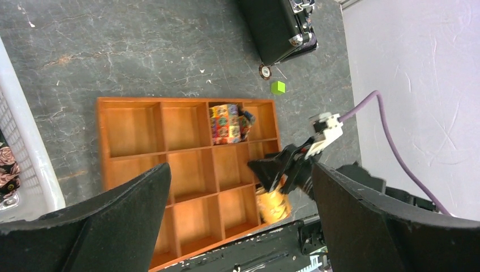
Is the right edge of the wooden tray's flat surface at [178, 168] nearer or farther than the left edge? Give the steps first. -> Normal (right, down, forward): [0.59, -0.14, -0.80]
Result: farther
